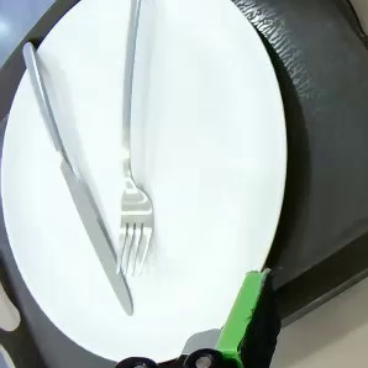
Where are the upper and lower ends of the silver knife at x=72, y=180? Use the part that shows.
x=27, y=42 and x=137, y=310
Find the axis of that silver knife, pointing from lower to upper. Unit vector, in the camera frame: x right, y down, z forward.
[-0.47, -0.84, 0.28]
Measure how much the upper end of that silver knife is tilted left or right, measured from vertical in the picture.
22° left
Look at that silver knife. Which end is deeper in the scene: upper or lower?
Upper
